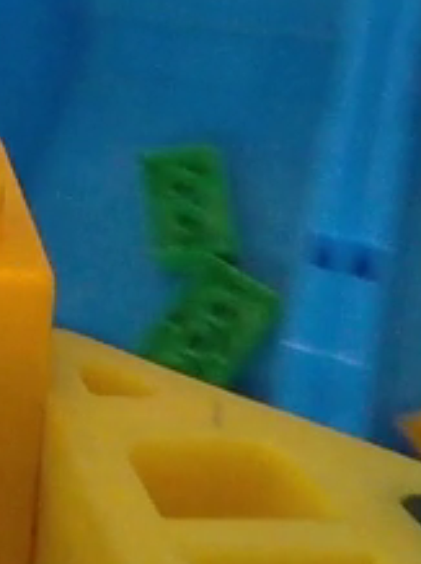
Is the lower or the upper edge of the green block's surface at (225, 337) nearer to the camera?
The lower edge.

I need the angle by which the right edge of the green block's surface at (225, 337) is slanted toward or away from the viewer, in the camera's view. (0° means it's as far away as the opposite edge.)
Toward the viewer by 8 deg.

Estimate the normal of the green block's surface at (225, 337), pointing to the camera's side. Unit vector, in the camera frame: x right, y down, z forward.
x=-0.14, y=-0.36, z=-0.92

